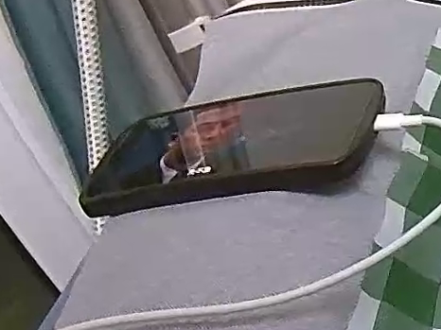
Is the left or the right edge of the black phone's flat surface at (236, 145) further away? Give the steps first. Normal (right, down, forward): (-0.36, -0.78, -0.51)
Result: Left
